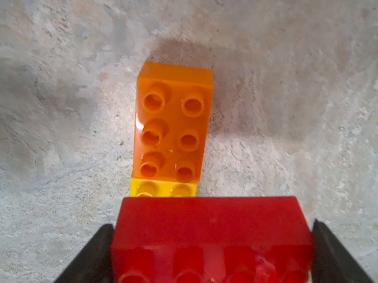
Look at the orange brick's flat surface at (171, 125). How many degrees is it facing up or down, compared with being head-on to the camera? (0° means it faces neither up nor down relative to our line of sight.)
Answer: 25° down.
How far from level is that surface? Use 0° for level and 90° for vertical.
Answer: 6°.
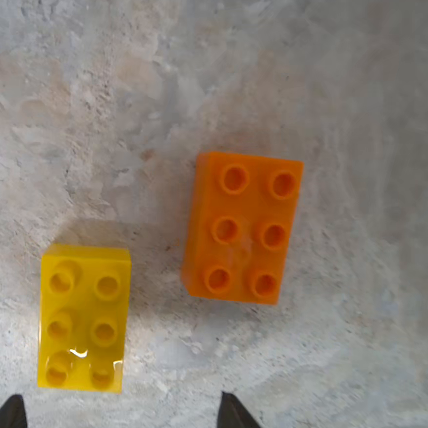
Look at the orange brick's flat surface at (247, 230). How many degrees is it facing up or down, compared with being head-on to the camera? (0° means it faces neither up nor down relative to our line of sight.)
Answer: 13° down.
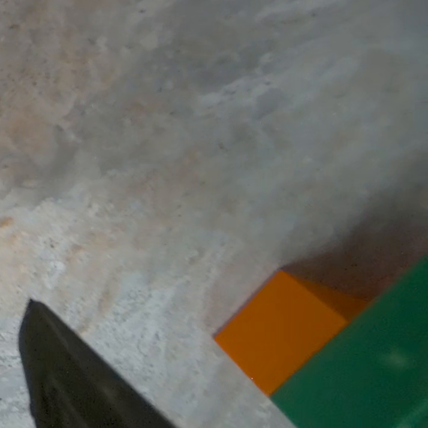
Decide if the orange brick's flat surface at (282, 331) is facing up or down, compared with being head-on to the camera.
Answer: Up.
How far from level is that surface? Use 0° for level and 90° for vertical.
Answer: 89°.
